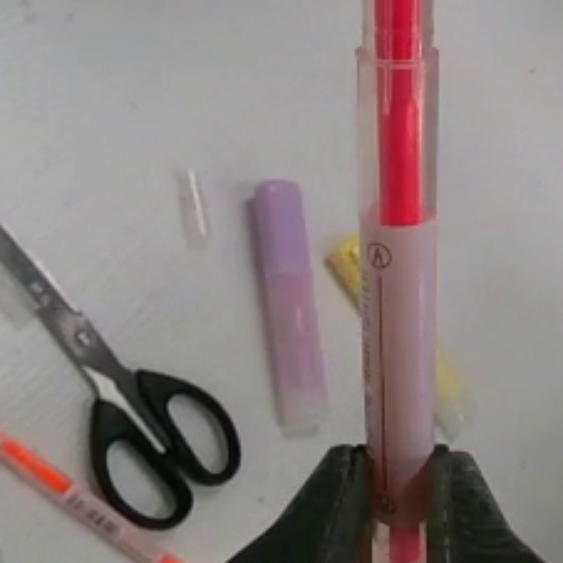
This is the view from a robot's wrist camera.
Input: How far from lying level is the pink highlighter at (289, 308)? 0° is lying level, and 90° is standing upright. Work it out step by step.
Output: Ends: upper (271, 180); lower (307, 435)
Axis, lower to upper (right, down, forward): x=-0.13, y=-0.99, z=0.09
Up: x=0.50, y=-0.25, z=-0.83
Result: 6 deg
